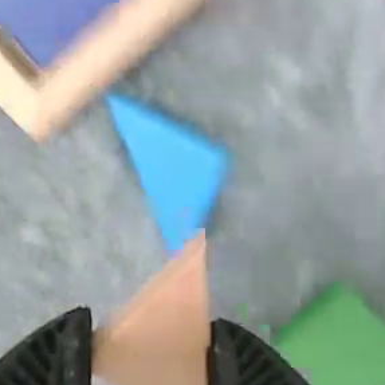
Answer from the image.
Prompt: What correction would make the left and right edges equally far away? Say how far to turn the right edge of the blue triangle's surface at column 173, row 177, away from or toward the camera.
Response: turn it 10 deg away from the camera

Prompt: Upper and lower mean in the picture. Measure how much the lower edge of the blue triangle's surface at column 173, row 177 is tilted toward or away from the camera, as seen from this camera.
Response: 21 deg away from the camera

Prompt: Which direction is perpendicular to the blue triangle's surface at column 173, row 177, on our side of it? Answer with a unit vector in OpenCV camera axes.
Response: [-0.13, 0.38, -0.92]

